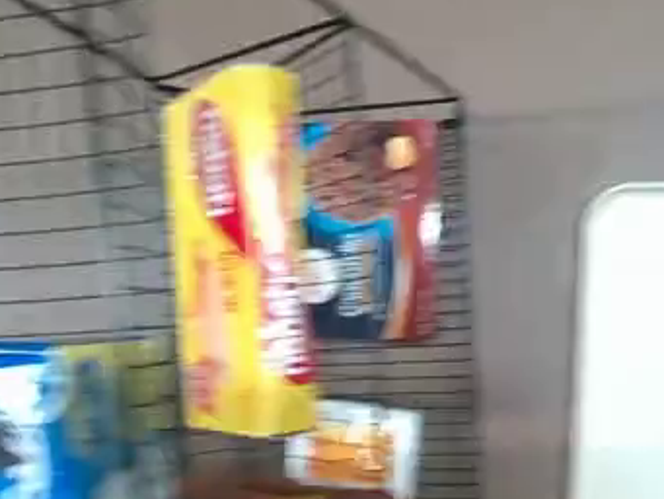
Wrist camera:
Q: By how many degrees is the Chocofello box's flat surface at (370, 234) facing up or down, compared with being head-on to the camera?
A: up by 4 degrees
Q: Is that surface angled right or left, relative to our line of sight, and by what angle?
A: left by 10 degrees
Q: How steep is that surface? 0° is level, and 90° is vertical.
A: 3 degrees
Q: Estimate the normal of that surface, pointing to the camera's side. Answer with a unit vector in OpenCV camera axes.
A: [-0.22, -0.04, -0.98]
